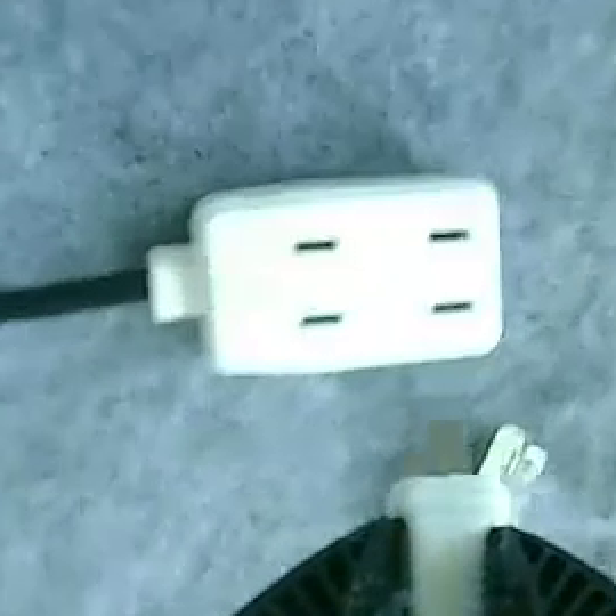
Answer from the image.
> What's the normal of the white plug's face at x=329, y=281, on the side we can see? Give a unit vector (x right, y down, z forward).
(0.17, 0.25, -0.95)
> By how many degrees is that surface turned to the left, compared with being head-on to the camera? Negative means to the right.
-11
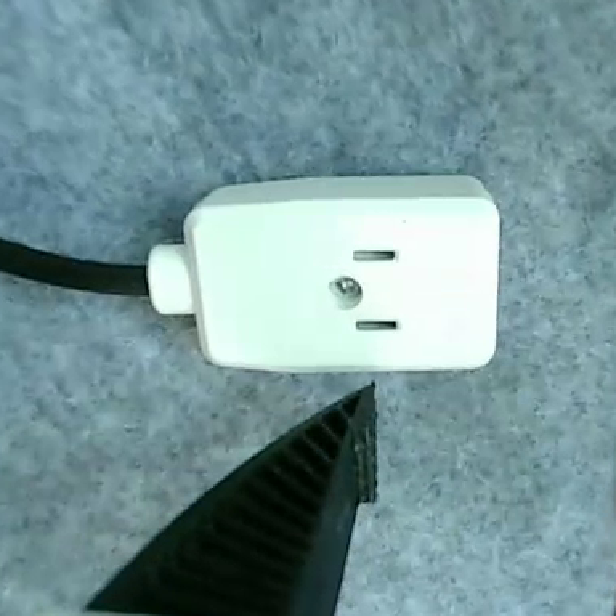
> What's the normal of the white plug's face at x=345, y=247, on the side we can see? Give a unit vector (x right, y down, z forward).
(-0.12, 0.35, -0.93)
